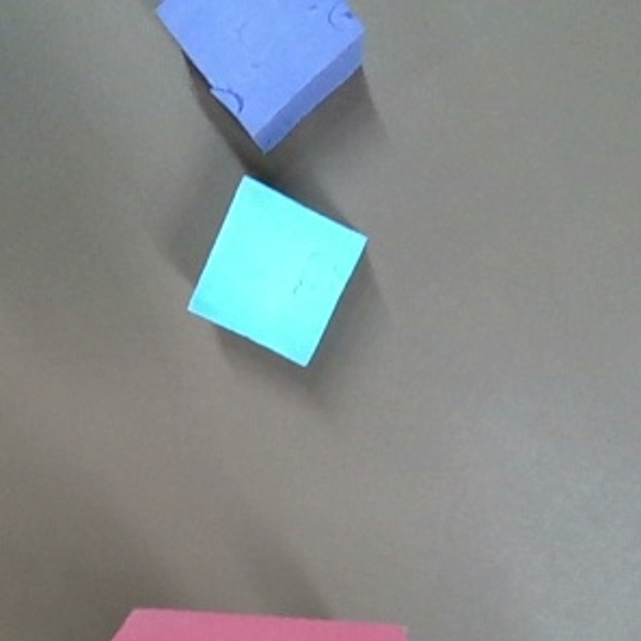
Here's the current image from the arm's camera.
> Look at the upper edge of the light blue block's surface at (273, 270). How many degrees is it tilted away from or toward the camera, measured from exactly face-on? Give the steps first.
Normal (right, down, forward): (0.02, 0.07, -1.00)
Result: Toward the camera by 1 degree.
